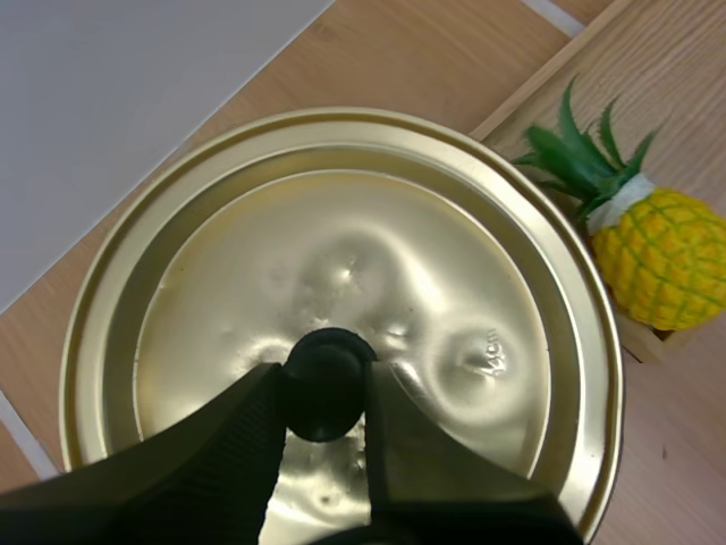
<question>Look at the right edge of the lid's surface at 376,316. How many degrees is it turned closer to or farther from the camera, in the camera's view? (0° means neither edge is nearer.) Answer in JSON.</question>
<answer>{"direction": "closer", "degrees": 3}</answer>
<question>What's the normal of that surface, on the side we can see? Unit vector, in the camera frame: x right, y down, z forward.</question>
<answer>(-0.08, -0.02, -1.00)</answer>
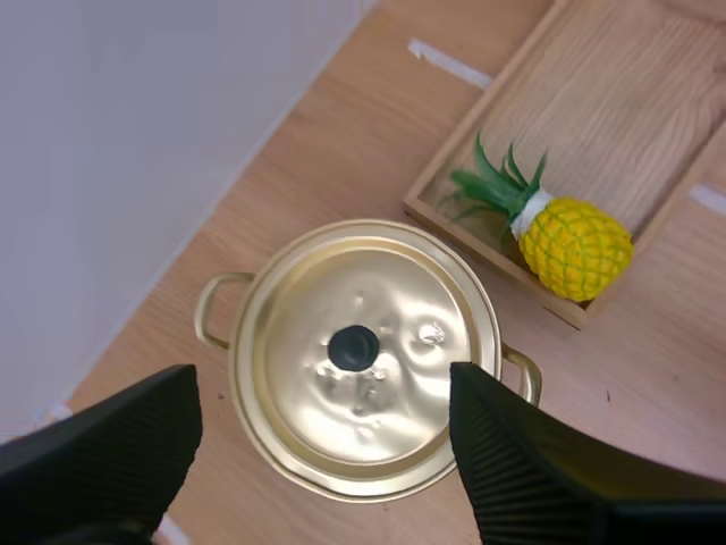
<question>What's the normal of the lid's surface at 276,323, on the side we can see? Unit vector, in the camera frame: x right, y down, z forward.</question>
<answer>(-0.23, -0.20, -0.95)</answer>
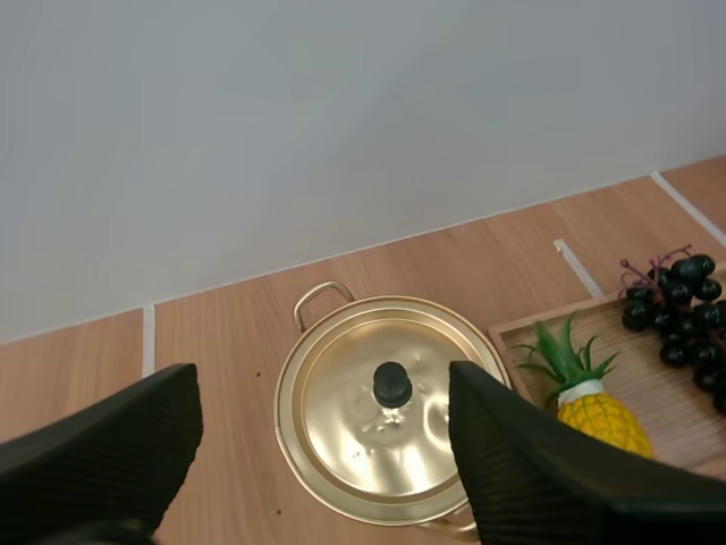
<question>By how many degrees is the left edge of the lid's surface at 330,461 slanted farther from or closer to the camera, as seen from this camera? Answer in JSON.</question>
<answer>{"direction": "farther", "degrees": 10}</answer>
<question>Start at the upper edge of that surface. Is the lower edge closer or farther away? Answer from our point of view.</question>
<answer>Closer.</answer>
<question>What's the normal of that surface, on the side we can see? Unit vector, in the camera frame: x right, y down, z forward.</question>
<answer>(-0.11, -0.61, -0.78)</answer>
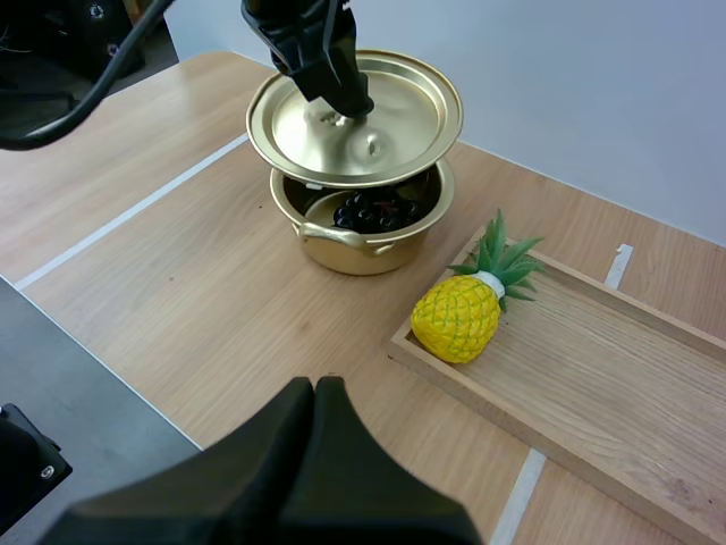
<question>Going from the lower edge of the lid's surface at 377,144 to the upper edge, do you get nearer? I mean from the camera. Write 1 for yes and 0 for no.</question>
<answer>0</answer>
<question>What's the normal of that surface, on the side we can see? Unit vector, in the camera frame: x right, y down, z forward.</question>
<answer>(-0.01, -0.51, -0.86)</answer>
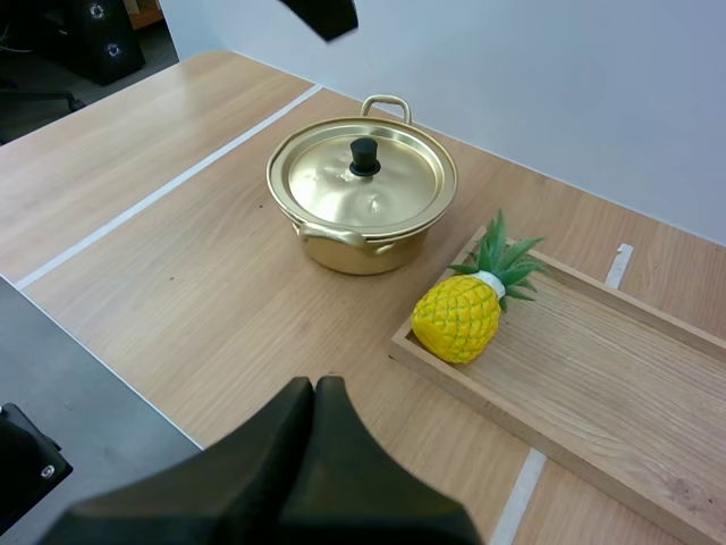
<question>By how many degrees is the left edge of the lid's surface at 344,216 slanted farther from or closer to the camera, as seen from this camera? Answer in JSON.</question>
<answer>{"direction": "none", "degrees": 0}</answer>
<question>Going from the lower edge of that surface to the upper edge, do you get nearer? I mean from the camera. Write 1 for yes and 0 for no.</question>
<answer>0</answer>
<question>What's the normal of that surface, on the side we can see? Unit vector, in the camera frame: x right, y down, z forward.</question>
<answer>(0.03, -0.65, -0.76)</answer>
